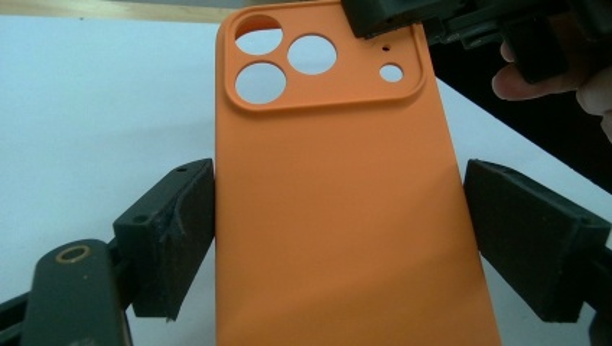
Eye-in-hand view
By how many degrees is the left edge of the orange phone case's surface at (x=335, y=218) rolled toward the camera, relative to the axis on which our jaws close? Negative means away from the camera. 0
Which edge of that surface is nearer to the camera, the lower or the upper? the lower edge
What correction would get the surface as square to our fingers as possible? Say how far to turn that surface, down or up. turn it down by 37°
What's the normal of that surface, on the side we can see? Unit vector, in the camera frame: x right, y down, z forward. x=0.00, y=-0.32, z=-0.95
